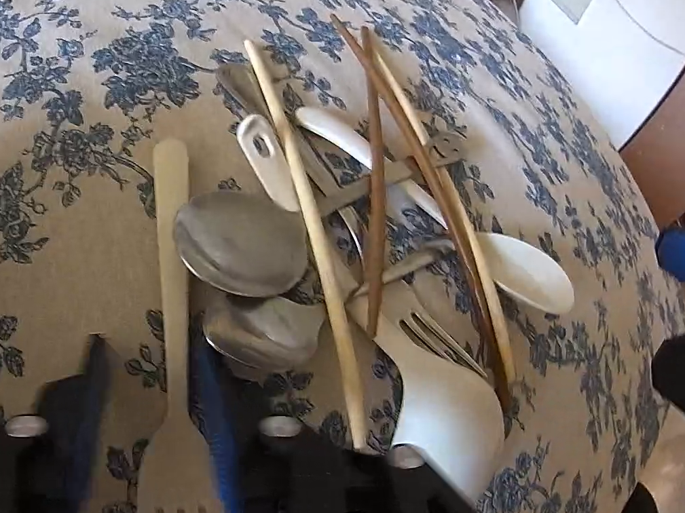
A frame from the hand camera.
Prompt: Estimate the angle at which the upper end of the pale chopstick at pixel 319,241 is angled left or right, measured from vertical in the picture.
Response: 15° left

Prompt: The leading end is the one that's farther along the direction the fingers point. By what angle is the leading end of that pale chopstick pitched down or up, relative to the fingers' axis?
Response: 49° up

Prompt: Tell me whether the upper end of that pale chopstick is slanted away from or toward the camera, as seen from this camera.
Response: Away from the camera

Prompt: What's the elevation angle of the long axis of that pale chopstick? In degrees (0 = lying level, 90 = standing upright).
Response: 1°

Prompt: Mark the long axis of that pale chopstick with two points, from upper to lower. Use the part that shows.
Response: 248,39 and 361,449

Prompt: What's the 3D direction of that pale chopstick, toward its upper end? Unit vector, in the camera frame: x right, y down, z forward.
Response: x=-0.27, y=-0.91, z=0.33

